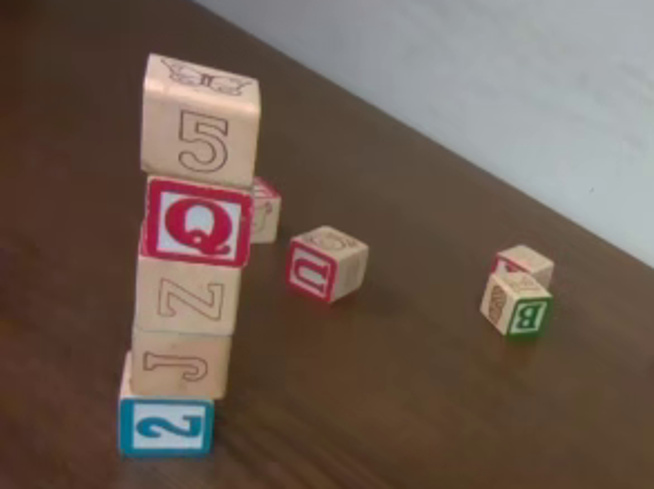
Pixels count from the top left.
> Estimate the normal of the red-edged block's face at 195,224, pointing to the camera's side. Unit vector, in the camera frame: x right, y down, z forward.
(0.05, 0.49, -0.87)
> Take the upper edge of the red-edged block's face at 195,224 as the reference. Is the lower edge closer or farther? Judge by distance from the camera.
farther
